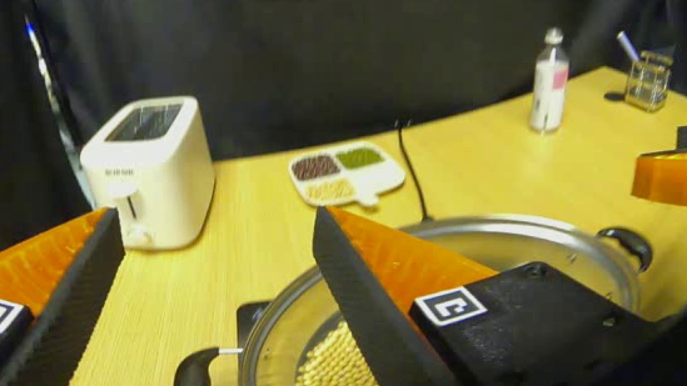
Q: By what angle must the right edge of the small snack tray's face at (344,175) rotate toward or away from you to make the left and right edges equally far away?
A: Turn it 4 degrees away from me
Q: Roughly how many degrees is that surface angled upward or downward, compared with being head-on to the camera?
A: 52 degrees upward
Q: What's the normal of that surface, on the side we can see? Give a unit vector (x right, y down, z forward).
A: x=-0.03, y=-0.76, z=-0.65
